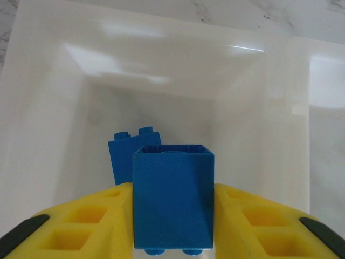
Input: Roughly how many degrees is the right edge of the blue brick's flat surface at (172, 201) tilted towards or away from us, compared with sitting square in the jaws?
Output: 2 degrees away
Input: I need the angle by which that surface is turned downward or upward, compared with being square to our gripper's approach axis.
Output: 30 degrees up
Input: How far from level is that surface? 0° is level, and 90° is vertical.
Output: 10 degrees
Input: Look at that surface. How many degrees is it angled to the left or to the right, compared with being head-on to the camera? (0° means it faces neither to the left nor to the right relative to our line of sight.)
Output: 1 degree right
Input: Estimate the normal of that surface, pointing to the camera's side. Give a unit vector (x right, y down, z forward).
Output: x=0.02, y=-0.01, z=-1.00
